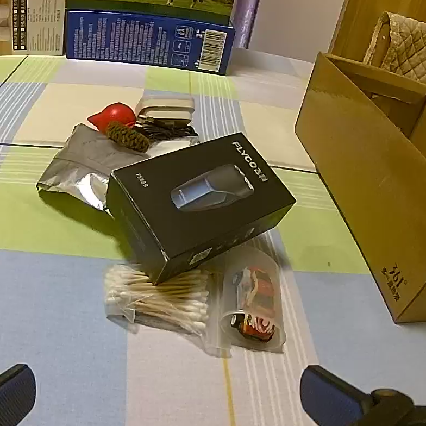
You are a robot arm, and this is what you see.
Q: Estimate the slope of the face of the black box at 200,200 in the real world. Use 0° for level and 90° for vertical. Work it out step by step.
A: Normal (right, down, forward): (0.33, -0.54, -0.78)
Up: (0.21, -0.75, -0.63)
Result: 16°.
